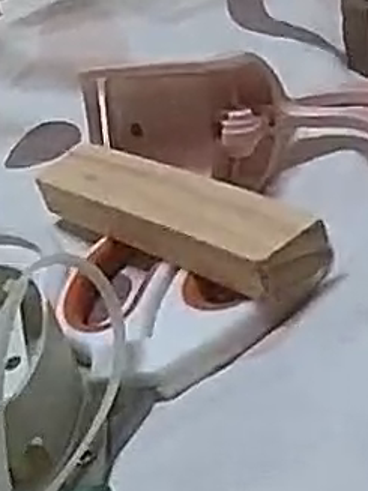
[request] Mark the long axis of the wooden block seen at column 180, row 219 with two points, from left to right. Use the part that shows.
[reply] column 38, row 170 and column 323, row 274
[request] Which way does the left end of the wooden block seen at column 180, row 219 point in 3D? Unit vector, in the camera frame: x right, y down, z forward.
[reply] x=-0.60, y=-0.26, z=0.75
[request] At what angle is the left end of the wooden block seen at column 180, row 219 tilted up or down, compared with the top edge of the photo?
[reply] Up by 20°
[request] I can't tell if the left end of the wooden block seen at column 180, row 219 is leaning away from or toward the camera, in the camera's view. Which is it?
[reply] Away
